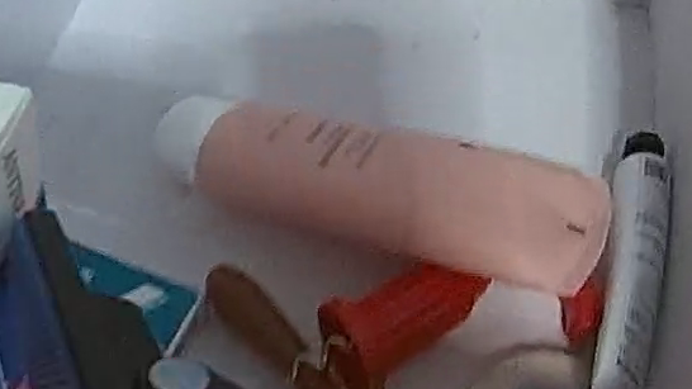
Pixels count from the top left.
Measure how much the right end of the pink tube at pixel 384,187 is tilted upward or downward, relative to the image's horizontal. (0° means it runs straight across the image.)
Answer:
14° downward
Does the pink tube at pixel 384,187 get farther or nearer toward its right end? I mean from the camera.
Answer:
nearer
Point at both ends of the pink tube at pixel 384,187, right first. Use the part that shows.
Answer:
605,240 and 157,131
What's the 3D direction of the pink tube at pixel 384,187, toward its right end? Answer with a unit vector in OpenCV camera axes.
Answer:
x=0.95, y=0.25, z=-0.20
